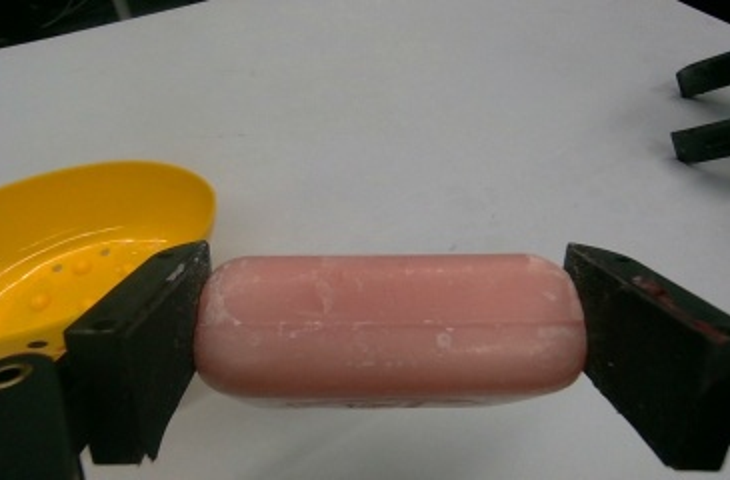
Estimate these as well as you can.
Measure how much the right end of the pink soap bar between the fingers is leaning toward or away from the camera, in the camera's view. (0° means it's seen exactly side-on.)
away from the camera by 7 degrees
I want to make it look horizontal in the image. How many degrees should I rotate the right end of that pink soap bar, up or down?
0 degrees
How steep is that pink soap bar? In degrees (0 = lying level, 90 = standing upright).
2 degrees
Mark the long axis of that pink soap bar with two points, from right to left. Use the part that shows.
x=585, y=333 and x=196, y=329
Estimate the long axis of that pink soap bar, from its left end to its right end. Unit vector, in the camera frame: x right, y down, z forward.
(1.00, 0.01, 0.06)
